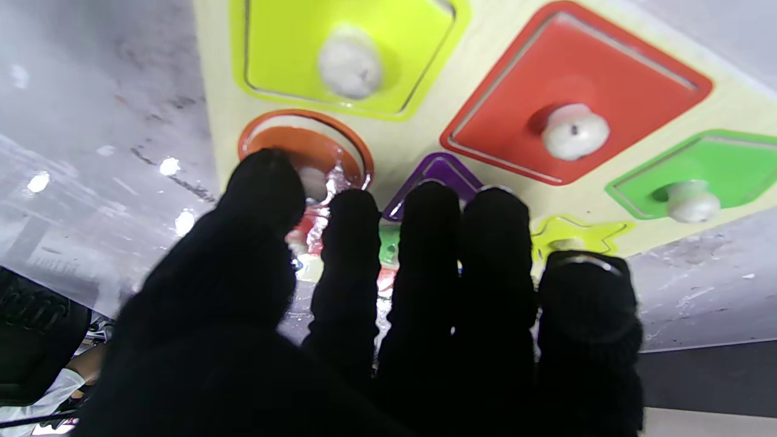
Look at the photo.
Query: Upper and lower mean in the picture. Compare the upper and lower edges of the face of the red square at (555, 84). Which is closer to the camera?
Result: upper
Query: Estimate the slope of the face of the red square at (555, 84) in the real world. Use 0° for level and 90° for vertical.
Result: 3°
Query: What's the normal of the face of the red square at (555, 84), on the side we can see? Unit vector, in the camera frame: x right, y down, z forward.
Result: [-0.07, 0.85, -0.51]
